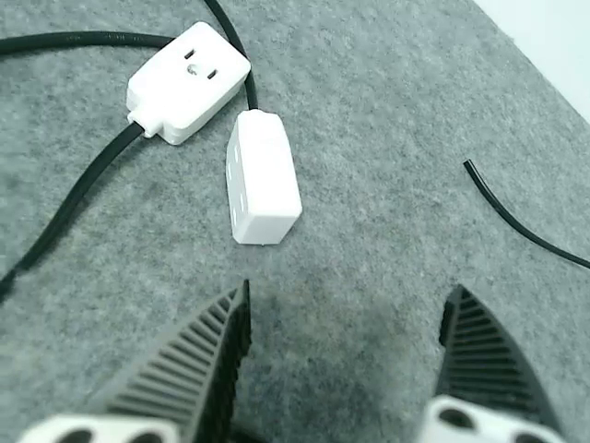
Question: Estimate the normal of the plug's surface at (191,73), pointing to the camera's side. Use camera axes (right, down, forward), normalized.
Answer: [0.43, -0.28, -0.86]

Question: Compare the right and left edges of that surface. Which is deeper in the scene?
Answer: Right.

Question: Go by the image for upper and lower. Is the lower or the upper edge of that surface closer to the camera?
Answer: Lower.

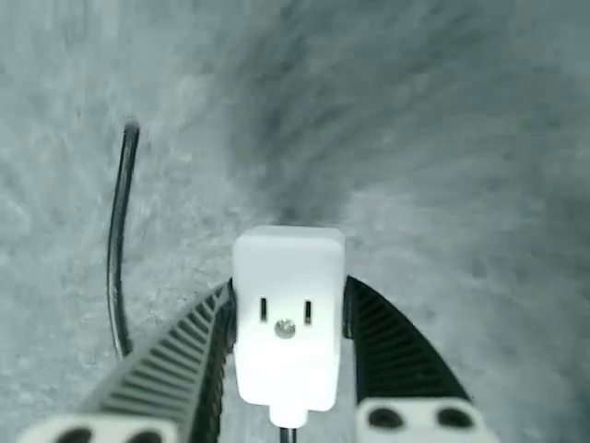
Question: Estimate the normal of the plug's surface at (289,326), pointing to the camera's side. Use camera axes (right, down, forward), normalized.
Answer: [-0.14, 0.26, -0.96]

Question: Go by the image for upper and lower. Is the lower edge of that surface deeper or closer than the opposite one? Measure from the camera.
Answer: Deeper.

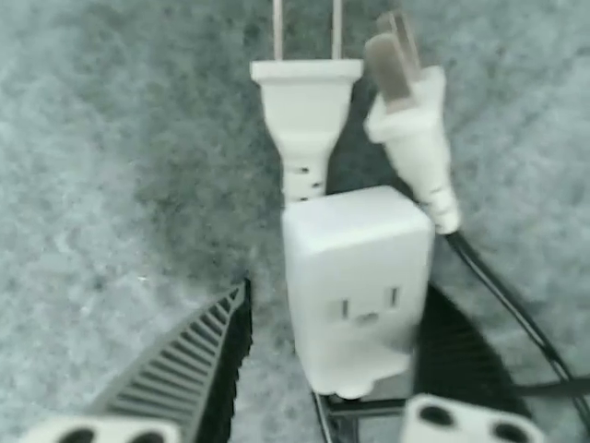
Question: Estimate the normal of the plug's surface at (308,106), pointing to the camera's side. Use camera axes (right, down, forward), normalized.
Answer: [-0.03, 0.38, -0.92]

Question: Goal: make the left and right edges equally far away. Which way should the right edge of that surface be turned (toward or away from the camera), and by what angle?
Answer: 0 degrees.

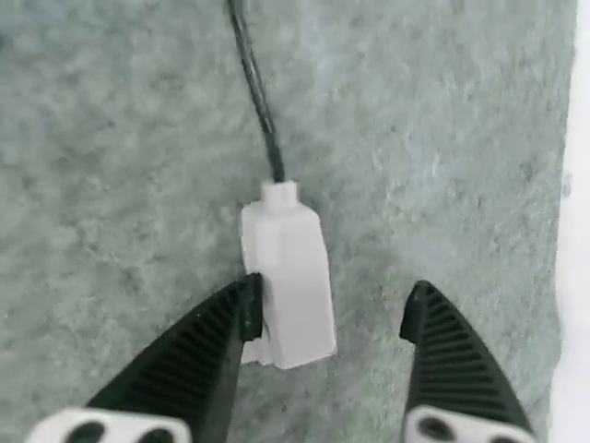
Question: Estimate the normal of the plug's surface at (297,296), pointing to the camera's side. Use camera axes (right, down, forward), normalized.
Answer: [0.36, 0.17, -0.92]

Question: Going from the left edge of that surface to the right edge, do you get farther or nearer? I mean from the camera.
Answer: Farther.

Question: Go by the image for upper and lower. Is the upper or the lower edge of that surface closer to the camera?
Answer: Upper.

